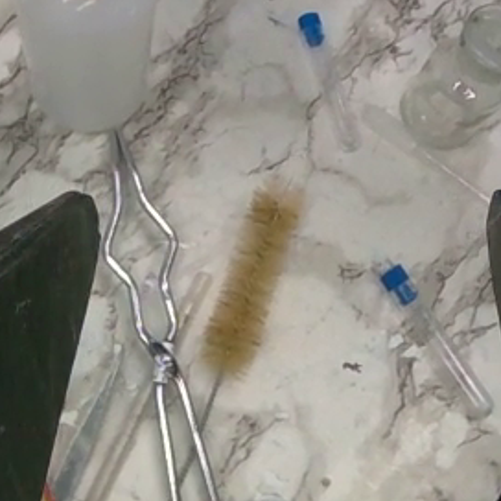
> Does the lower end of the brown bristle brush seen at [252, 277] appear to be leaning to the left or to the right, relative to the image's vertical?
left
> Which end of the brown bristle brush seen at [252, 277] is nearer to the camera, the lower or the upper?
lower
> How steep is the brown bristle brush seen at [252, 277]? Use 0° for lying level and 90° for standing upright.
4 deg
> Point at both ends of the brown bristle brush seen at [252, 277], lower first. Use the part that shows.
[218, 373] and [284, 184]
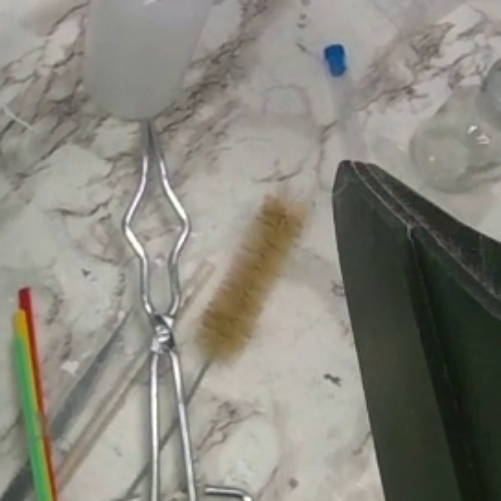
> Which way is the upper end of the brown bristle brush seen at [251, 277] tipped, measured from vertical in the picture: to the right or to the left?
right
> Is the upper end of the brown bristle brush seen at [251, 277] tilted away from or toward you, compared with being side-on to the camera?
away
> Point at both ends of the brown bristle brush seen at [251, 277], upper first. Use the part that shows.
[289, 198] and [211, 359]
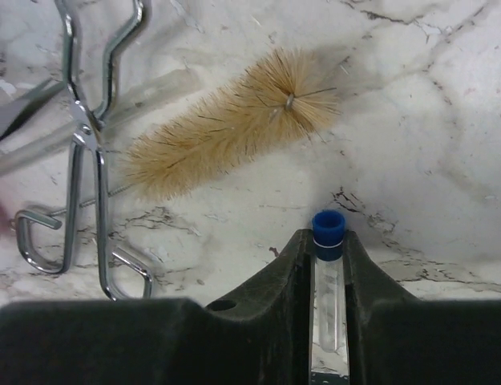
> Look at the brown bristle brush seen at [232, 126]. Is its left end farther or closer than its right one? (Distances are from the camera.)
farther
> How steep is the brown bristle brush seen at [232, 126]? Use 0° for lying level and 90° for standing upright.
0 deg
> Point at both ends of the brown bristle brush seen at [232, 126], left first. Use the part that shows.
[130, 186] and [325, 73]
